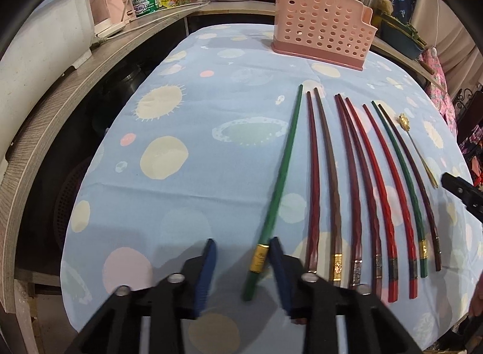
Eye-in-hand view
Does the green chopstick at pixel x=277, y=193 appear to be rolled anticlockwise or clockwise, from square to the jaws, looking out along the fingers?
Clockwise
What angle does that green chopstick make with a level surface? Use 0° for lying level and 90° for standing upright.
1 degree
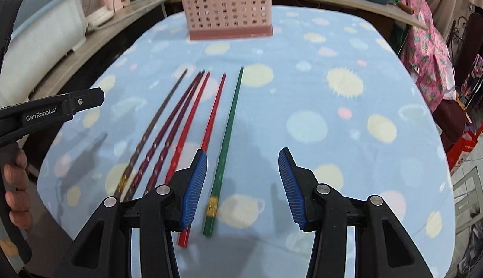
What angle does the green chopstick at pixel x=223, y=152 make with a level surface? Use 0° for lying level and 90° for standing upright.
0 degrees
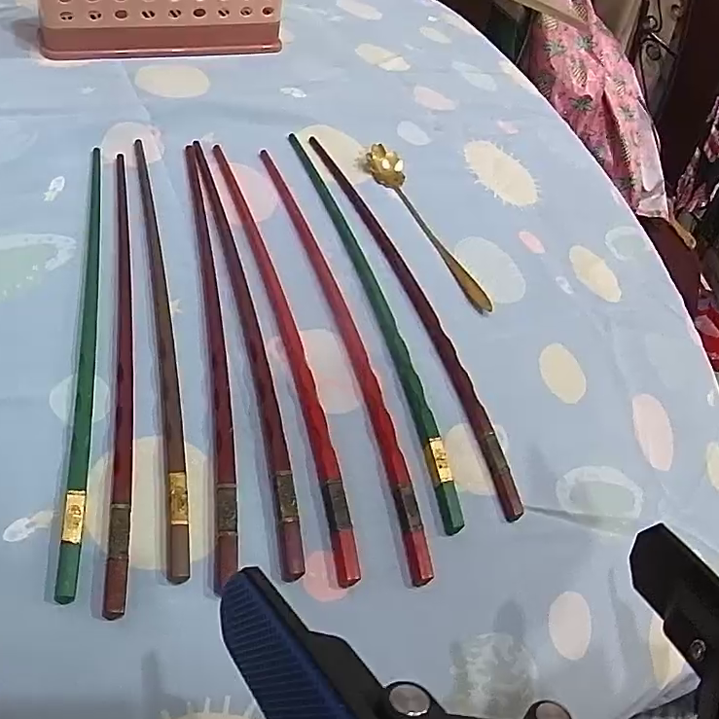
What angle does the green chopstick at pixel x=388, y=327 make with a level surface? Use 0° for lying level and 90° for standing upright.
0 degrees
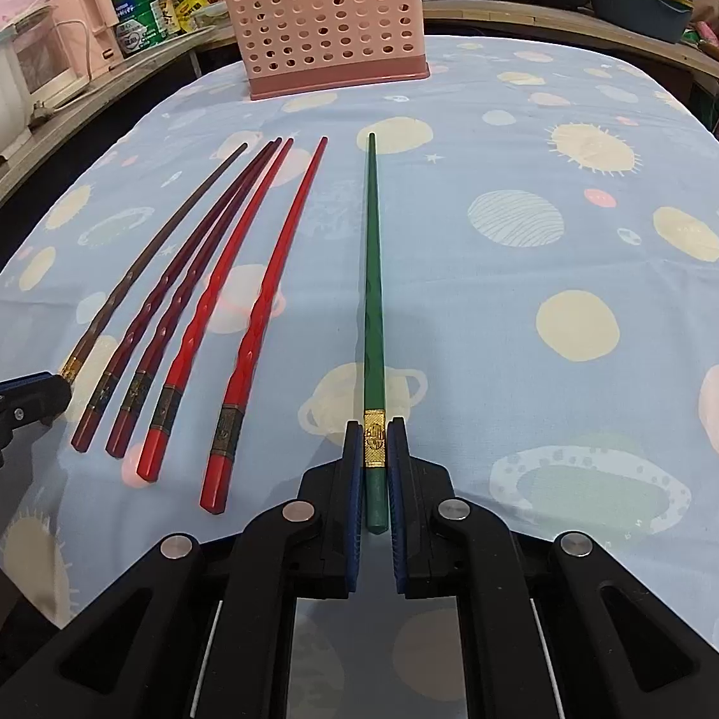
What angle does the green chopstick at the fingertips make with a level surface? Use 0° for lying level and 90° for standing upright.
2 degrees
